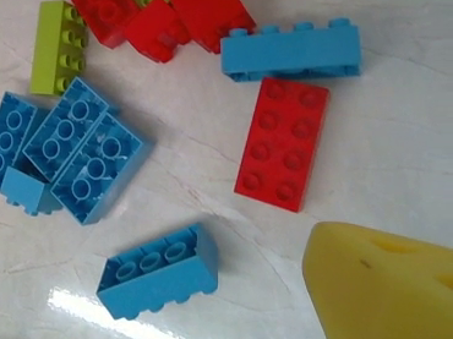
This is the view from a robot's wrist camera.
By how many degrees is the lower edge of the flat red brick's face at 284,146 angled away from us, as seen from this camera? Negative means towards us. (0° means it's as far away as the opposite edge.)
-3

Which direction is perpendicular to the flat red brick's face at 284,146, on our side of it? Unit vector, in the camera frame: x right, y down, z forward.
(-0.24, -0.02, -0.97)

